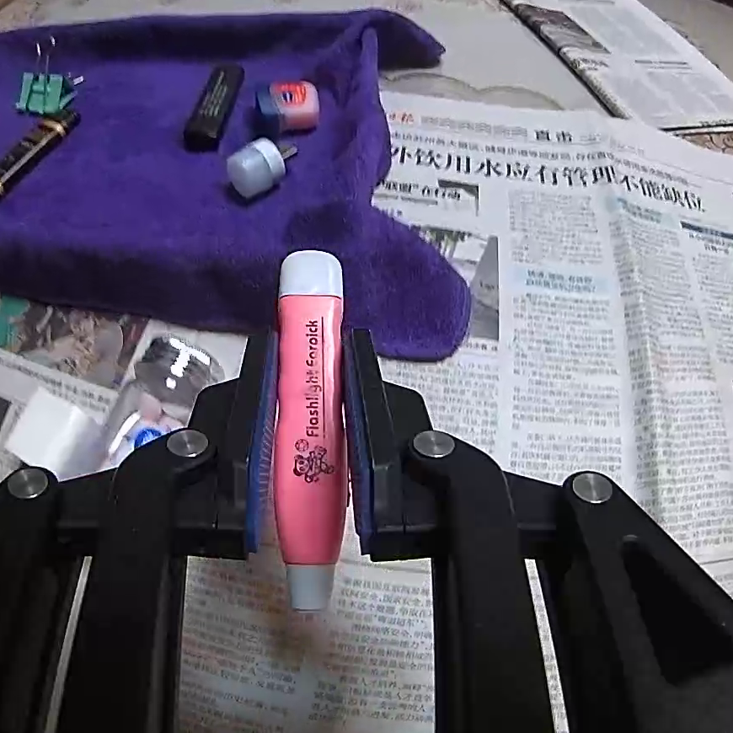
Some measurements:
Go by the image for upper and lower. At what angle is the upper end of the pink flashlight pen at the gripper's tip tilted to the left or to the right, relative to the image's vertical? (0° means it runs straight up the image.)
0°

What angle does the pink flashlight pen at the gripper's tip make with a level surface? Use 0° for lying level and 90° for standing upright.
11°

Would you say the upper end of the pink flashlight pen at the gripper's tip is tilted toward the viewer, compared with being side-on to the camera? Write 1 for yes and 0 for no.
0

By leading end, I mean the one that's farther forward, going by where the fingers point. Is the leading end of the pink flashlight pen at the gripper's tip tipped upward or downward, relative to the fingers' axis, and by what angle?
Up by 42°

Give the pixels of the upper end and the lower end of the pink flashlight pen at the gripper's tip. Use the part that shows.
<308, 250> and <310, 610>

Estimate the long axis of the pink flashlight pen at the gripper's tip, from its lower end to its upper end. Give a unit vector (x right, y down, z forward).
(-0.05, -0.96, 0.27)

